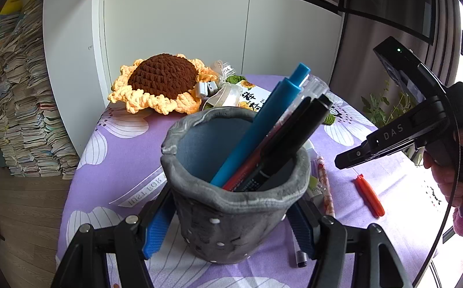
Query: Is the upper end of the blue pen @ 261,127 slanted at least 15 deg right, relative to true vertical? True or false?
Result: true
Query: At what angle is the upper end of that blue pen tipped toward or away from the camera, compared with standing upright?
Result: 21 deg away
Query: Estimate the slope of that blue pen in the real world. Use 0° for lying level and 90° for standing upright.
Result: 59 deg
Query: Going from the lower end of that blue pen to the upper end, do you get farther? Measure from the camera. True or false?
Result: false
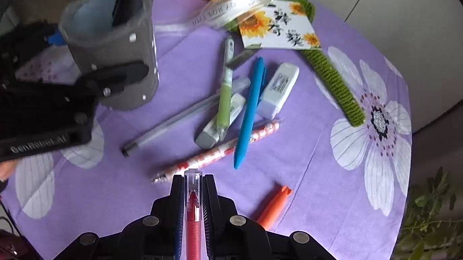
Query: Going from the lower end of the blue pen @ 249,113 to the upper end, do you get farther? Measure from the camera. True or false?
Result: true
